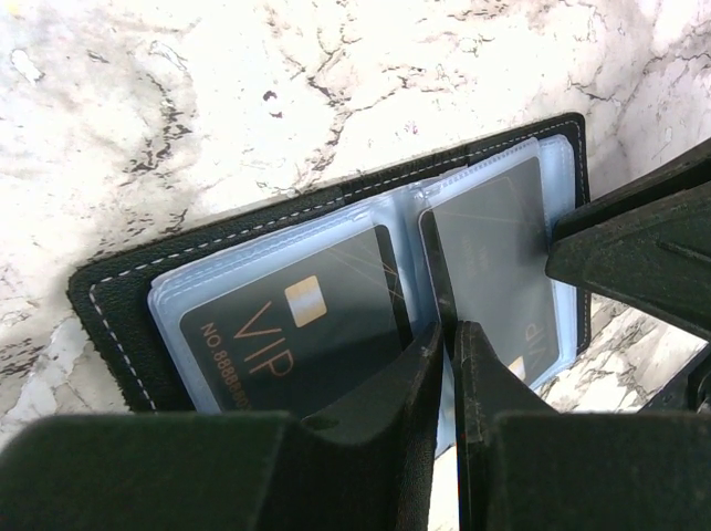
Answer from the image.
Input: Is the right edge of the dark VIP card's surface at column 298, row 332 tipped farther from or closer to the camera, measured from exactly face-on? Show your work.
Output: Normal (right, down, forward): [0.51, 0.17, -0.84]
Result: farther
